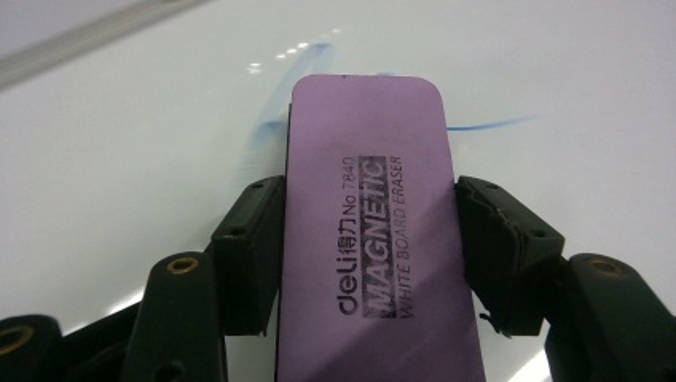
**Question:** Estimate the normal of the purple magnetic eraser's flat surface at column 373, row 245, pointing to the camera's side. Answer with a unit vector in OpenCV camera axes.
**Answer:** x=0.04, y=-0.41, z=-0.91

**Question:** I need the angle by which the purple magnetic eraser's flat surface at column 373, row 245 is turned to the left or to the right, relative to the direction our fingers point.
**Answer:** 3° right

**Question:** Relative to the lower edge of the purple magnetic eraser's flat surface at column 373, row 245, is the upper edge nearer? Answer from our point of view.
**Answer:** No

